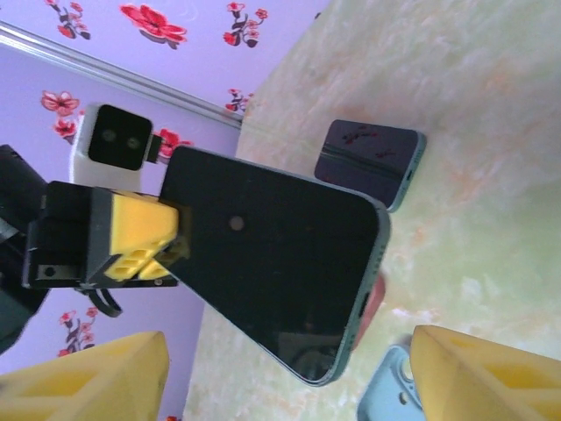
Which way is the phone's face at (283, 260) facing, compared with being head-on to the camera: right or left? left
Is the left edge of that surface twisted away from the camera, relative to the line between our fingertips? yes
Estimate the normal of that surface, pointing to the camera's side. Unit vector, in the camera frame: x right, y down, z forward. [-0.66, -0.16, -0.74]
